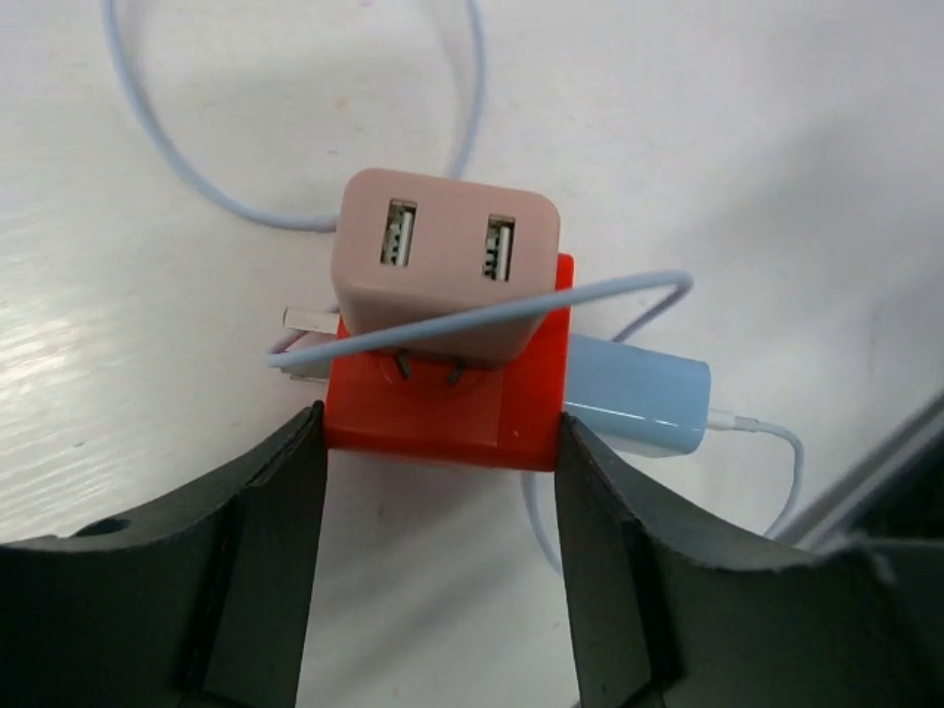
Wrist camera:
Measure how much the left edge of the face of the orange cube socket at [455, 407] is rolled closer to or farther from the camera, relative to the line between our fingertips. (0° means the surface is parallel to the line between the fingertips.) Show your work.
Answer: Normal (right, down, forward): [0.13, -0.16, -0.98]
Line between the fingertips: [1.00, 0.01, 0.00]
Result: Closer by 8 deg
